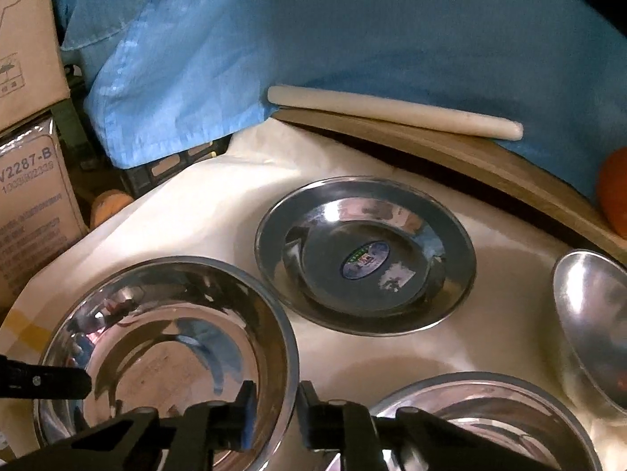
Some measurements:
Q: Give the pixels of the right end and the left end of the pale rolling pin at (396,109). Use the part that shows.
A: (521,142) and (267,98)
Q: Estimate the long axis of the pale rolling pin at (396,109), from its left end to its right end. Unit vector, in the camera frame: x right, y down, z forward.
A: (0.93, 0.21, -0.31)
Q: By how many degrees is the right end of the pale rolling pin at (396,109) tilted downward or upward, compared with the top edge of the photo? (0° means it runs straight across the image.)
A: downward by 10°
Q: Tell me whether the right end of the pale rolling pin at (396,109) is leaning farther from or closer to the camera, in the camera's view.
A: closer to the camera
